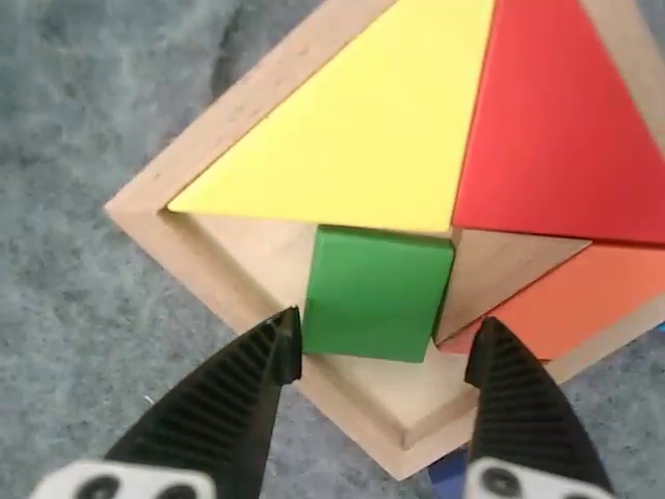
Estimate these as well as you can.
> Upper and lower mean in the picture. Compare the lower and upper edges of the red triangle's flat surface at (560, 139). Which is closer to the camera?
upper
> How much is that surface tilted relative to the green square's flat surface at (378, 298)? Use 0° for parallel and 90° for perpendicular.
1°
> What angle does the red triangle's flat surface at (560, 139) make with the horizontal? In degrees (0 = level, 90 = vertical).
2°
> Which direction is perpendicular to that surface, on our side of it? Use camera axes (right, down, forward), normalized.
(0.05, 0.41, -0.91)
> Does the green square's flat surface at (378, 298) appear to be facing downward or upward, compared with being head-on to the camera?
down
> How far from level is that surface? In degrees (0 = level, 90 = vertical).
1°
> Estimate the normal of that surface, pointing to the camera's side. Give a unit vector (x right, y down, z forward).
(0.06, 0.41, -0.91)
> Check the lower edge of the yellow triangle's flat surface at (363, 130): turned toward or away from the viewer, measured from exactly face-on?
away
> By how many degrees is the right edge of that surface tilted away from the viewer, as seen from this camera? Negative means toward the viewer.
6
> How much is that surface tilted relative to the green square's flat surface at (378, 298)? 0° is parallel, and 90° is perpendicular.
1°
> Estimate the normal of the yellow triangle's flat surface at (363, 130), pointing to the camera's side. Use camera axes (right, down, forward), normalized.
(0.04, 0.40, -0.92)
